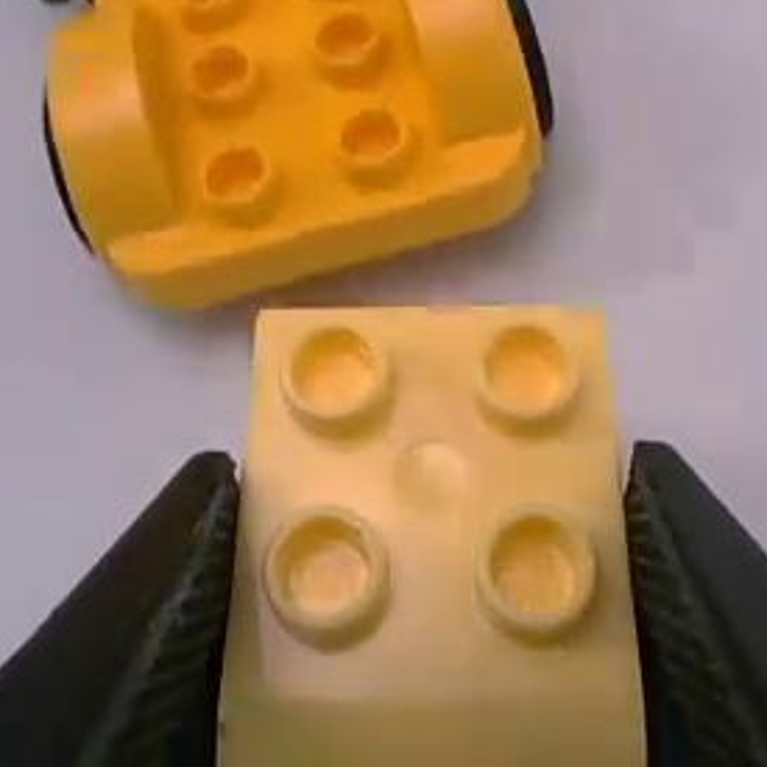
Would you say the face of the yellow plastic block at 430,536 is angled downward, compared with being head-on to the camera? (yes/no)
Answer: no
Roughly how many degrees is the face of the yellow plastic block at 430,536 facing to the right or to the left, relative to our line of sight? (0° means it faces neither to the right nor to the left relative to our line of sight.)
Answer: left by 2°
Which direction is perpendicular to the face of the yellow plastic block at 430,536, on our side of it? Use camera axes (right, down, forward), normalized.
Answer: x=-0.07, y=-0.37, z=-0.93
